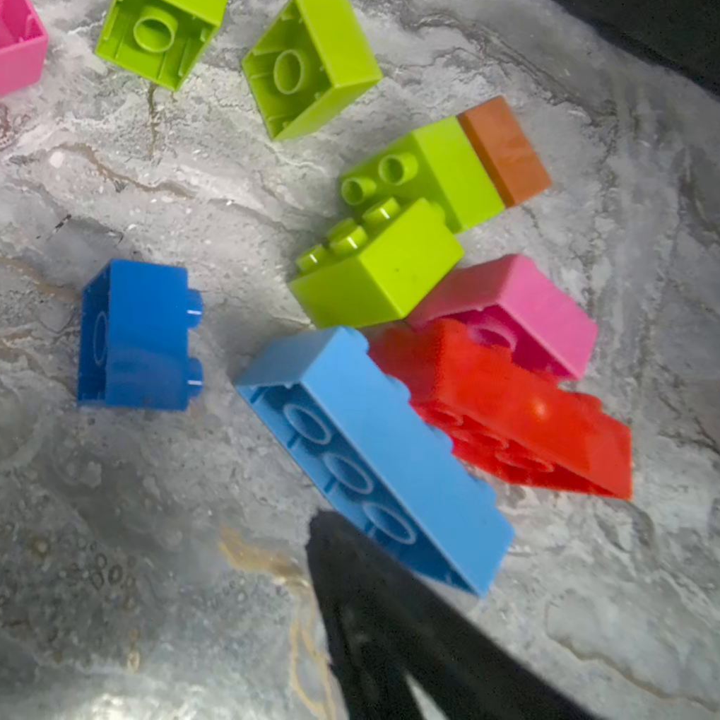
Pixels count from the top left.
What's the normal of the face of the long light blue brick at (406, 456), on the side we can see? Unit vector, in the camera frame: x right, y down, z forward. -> [0.67, -0.10, -0.74]
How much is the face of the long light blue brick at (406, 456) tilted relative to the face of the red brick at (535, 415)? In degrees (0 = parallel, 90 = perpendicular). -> 1°
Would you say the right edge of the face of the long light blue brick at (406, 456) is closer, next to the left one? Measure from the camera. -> No
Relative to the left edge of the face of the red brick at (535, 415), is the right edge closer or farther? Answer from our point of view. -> Farther
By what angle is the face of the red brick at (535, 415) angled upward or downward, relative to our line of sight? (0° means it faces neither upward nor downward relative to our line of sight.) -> 4° up
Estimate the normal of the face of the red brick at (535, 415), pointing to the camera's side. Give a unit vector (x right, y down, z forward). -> [0.66, -0.08, -0.75]
